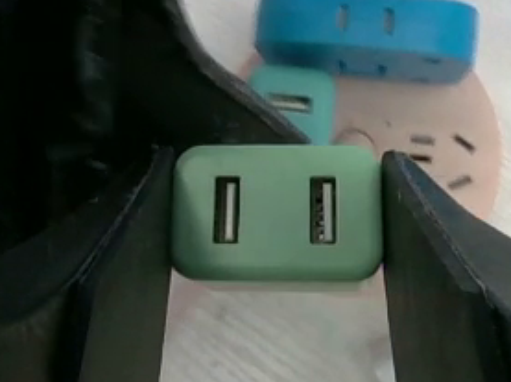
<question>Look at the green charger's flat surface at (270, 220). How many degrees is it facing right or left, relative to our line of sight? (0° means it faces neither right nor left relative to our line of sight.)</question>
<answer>left by 1°</answer>
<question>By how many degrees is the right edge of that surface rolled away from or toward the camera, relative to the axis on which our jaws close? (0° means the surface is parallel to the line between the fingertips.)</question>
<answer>0°</answer>
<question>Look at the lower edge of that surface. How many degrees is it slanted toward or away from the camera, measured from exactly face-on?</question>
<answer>away from the camera by 5°</answer>
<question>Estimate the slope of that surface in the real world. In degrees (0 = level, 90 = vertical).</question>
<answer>5°</answer>
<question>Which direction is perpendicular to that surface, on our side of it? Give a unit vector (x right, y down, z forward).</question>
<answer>(-0.04, 0.04, -1.00)</answer>
